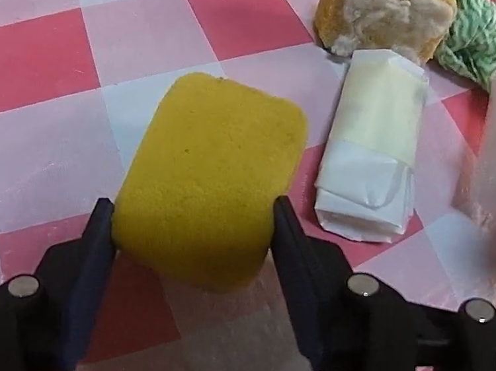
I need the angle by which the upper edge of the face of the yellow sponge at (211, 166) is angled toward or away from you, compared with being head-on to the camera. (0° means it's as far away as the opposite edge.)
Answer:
away from me by 26°
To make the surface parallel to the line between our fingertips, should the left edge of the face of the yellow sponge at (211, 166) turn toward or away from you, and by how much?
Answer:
turn it away from me by 2°
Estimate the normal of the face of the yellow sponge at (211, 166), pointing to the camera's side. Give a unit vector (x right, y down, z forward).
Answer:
[0.17, -0.39, -0.91]
